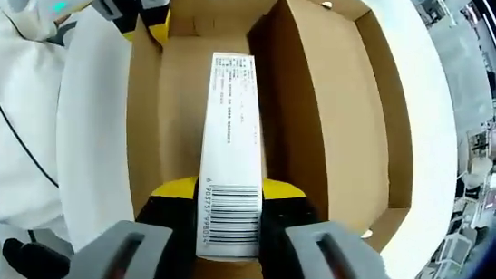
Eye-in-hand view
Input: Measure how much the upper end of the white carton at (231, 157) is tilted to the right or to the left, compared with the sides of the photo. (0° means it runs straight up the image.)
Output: To the right by 1 degree.
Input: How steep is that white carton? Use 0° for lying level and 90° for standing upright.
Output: 13 degrees.
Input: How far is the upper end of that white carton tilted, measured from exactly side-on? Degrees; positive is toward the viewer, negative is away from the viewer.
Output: -16
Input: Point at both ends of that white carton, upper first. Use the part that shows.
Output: (231, 53) and (229, 260)
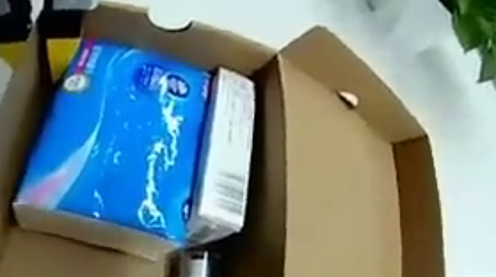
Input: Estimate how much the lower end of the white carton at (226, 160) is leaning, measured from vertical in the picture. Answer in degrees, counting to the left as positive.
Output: 7
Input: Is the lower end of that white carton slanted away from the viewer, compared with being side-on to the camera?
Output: No.
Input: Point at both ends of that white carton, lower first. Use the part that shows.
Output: (212, 250) and (235, 70)
